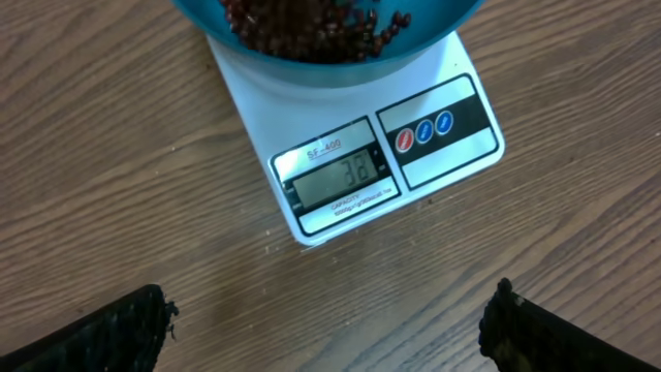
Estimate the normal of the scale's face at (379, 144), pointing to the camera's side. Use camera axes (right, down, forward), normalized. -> x=0.06, y=-0.01, z=-1.00
